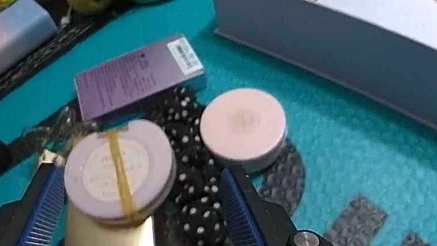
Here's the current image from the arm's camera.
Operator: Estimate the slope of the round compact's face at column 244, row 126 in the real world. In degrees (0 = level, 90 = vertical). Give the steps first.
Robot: Normal (right, down, forward): x=-0.12, y=-0.56, z=-0.82
Up: x=-0.10, y=-0.56, z=-0.82
Result: 1°
